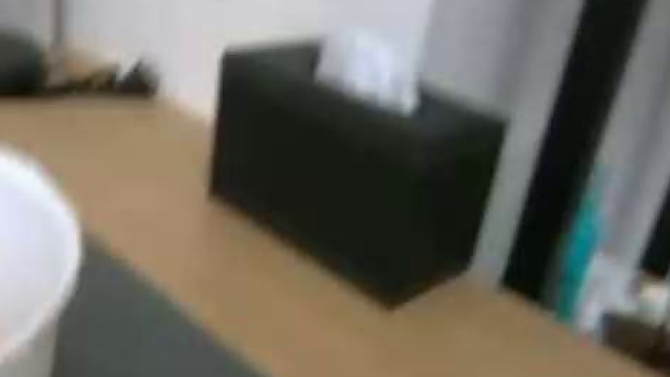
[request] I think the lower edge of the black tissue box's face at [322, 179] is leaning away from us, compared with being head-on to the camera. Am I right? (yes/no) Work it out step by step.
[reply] Normal (right, down, forward): [-0.58, 0.14, -0.80]
Result: yes
